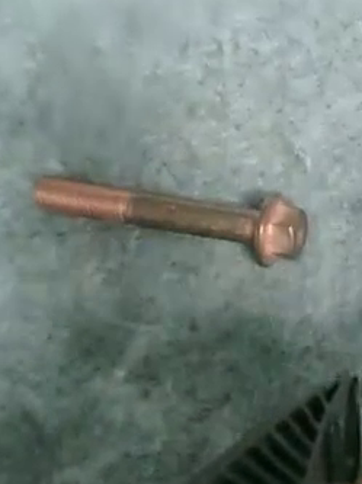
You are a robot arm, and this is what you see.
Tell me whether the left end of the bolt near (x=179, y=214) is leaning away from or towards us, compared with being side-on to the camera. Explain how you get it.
Ends: left (x=33, y=190); right (x=307, y=236)
Axis, right to left (right, down, forward): x=-0.90, y=-0.16, z=0.40
Result: Away

